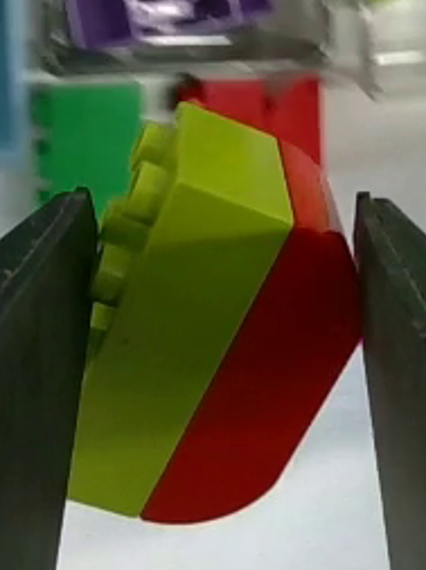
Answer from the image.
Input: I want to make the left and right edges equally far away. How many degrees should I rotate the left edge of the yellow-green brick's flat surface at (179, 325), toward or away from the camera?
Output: 0 degrees
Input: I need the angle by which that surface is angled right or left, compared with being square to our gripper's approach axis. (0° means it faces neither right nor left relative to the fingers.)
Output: right by 5 degrees
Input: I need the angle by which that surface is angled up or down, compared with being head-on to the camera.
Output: down by 36 degrees
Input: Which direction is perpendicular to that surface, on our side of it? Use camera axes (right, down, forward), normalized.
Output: (0.03, 0.55, -0.84)
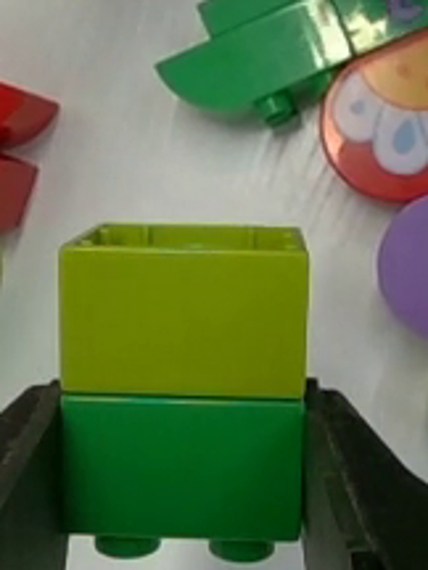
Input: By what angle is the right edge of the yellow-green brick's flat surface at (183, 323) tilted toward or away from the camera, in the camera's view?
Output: toward the camera by 5 degrees
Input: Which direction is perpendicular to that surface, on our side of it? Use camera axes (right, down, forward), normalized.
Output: (-0.05, 0.14, -0.99)
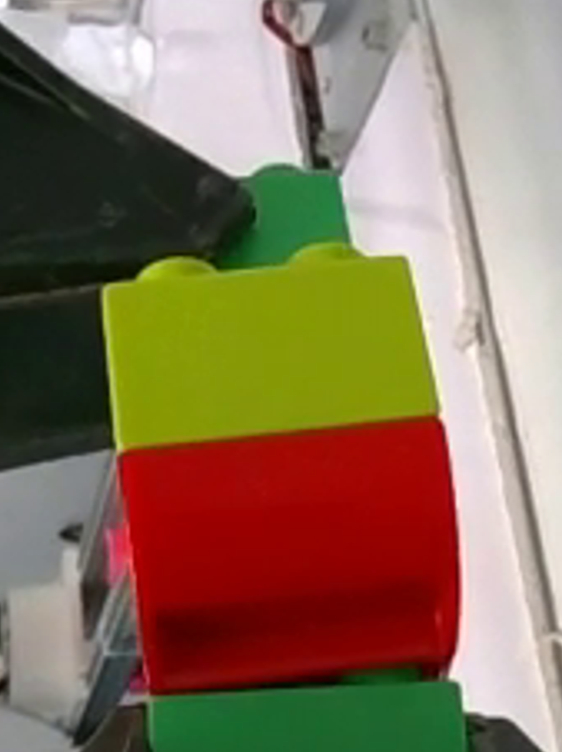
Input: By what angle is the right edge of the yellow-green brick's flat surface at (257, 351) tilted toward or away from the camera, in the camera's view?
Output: 0 degrees
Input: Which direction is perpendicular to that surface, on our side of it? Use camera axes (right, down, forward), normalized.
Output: (0.01, -0.40, -0.92)
